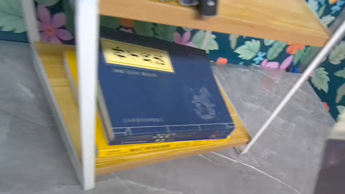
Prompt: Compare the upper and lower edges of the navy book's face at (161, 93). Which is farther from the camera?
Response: upper

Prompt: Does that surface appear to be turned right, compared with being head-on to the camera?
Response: yep

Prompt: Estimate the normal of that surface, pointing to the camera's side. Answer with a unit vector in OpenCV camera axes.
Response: [0.42, -0.60, -0.68]

